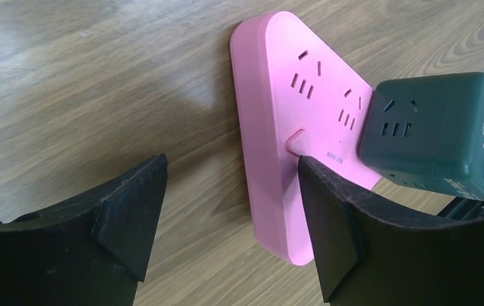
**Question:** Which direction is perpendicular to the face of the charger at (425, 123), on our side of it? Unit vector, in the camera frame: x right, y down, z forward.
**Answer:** x=-0.76, y=-0.31, z=-0.56

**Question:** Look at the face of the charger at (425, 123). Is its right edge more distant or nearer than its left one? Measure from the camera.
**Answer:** Nearer.

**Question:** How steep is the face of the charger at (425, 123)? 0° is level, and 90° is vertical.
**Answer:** 89 degrees.

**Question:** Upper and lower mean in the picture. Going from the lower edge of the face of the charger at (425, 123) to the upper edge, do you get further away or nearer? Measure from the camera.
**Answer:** Further away.

